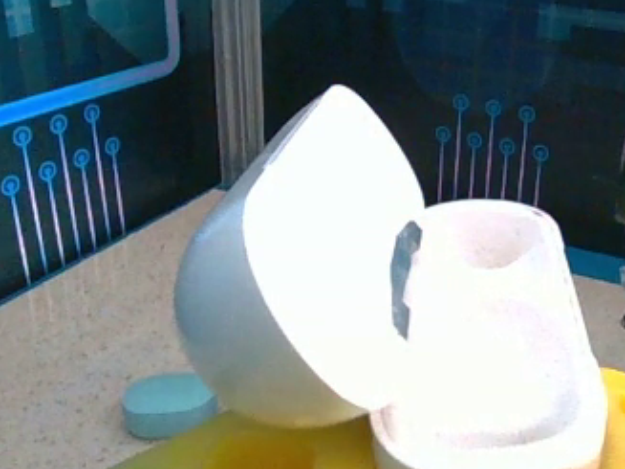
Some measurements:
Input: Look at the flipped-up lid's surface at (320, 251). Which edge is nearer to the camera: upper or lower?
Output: The lower edge
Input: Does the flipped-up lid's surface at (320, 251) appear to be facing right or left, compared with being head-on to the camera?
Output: Right
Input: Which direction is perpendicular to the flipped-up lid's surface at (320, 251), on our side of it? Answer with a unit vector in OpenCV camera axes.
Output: [0.73, -0.52, -0.44]
